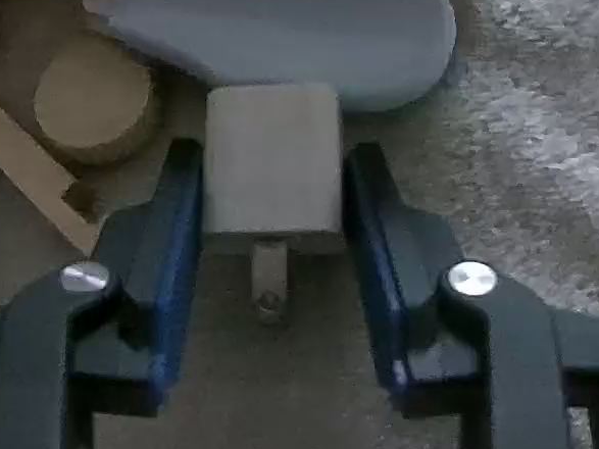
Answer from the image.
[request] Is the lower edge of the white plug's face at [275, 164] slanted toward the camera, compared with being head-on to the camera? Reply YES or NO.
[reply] YES
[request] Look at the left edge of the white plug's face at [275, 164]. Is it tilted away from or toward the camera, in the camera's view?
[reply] away
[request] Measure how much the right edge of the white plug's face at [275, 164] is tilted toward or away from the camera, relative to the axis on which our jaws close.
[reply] toward by 9°
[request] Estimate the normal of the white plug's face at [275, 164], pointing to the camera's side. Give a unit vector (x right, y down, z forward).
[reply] [-0.11, -0.23, -0.97]
